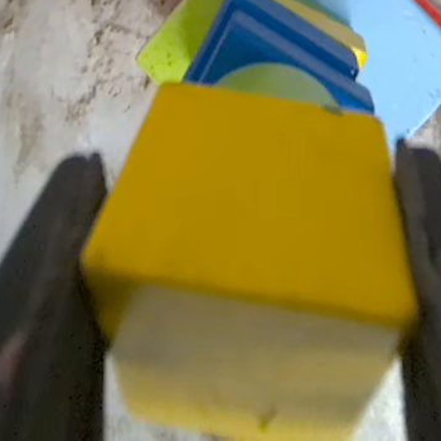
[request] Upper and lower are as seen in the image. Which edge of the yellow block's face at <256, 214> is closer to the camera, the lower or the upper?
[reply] Lower.
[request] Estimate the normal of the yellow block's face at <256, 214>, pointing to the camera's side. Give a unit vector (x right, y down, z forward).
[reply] x=0.08, y=-0.71, z=-0.70
